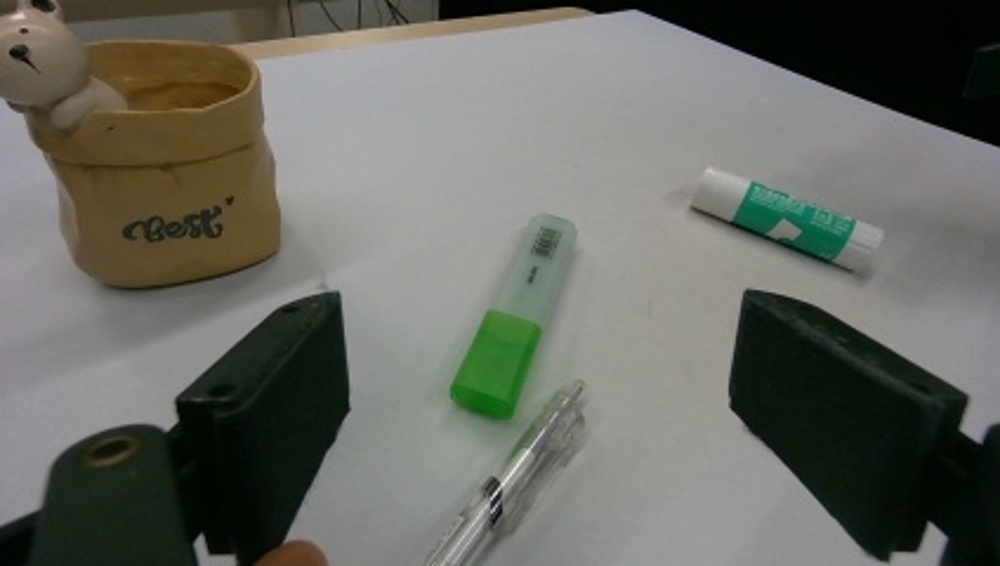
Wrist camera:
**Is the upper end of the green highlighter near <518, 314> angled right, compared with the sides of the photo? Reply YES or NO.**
YES

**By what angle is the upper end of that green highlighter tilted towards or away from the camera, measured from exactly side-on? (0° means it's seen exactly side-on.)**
away by 47°

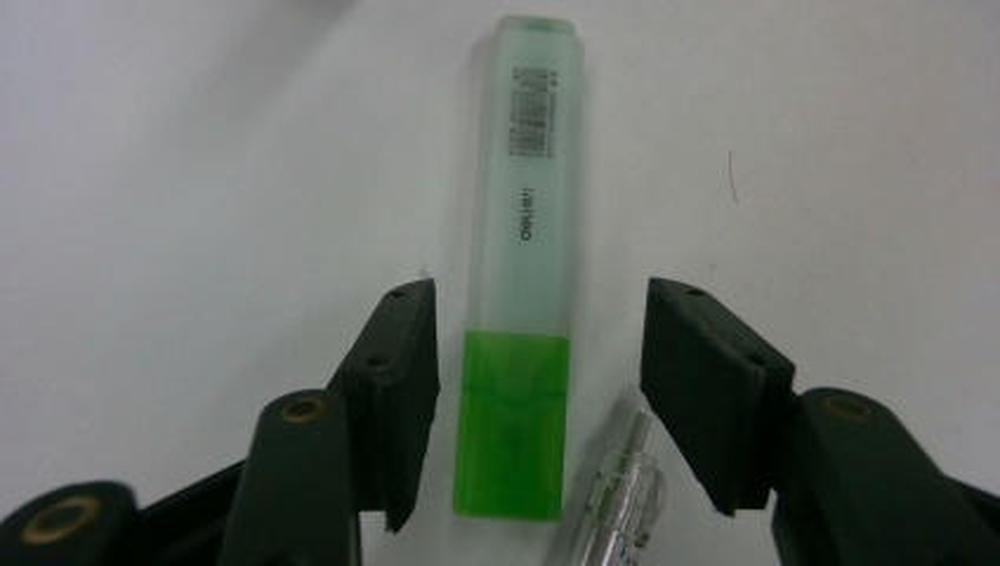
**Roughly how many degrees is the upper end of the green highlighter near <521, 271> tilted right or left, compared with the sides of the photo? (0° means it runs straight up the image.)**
right by 3°

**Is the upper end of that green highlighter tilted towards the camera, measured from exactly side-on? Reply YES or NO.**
NO

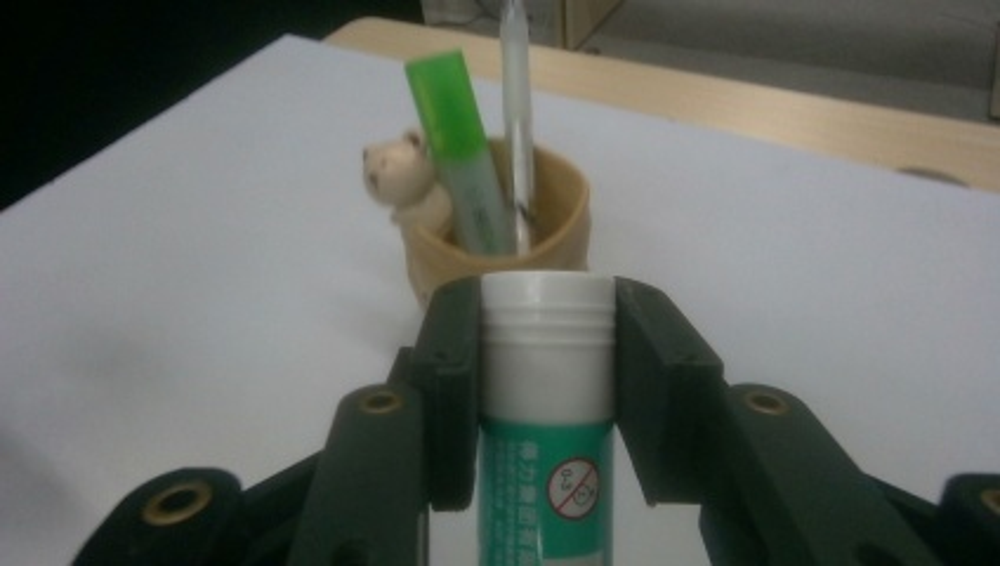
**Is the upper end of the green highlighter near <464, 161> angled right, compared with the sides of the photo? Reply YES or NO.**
NO

